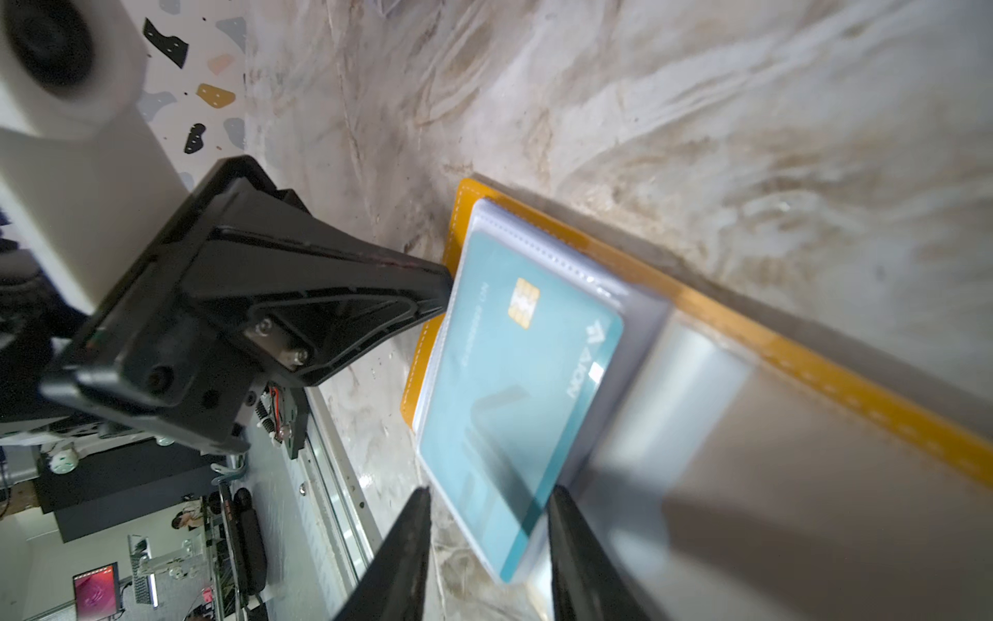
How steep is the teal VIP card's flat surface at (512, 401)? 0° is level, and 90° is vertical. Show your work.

Normal (right, down, forward): (-0.70, 0.07, -0.71)
Up: (-0.72, 0.06, -0.69)
Result: 2°

